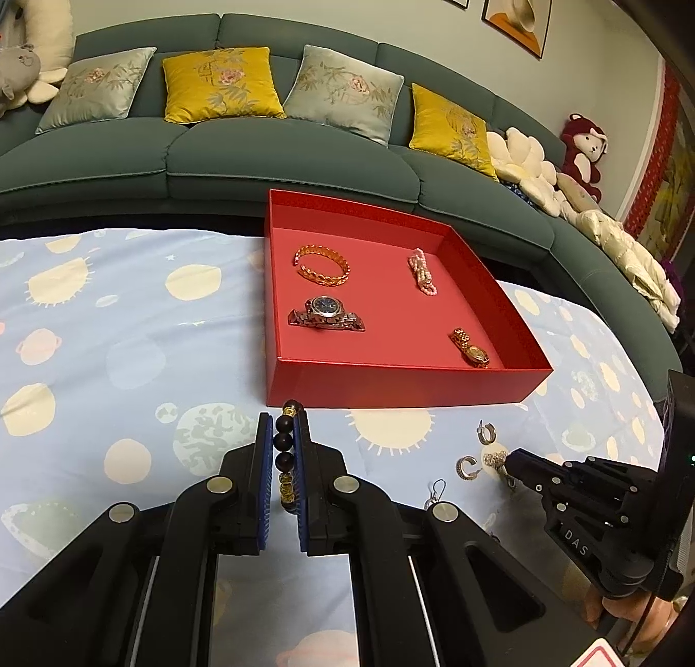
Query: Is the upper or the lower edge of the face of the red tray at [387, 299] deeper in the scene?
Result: The upper edge.
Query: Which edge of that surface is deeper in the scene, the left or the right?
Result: The right edge.
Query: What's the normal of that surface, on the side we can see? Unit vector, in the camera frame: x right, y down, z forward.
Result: x=0.30, y=-0.67, z=-0.68
